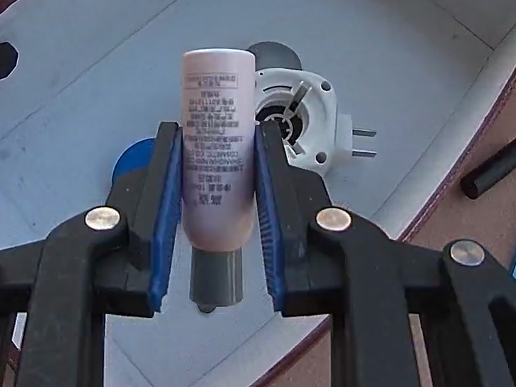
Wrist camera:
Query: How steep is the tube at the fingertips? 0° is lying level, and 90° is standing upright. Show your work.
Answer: Ends: upper (219, 49); lower (218, 311)
Axis, lower to upper (right, down, forward): x=0.00, y=-0.97, z=-0.23
Up: x=0.05, y=-0.16, z=-0.99
Result: 22°
